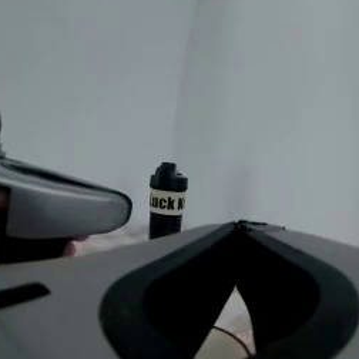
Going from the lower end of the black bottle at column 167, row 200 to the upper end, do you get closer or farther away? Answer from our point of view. Closer
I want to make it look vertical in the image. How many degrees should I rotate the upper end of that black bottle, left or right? Turn it left by 5 degrees
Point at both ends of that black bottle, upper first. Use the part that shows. column 171, row 162 and column 164, row 239
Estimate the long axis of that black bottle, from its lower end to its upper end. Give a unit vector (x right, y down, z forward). x=0.09, y=-0.99, z=-0.09
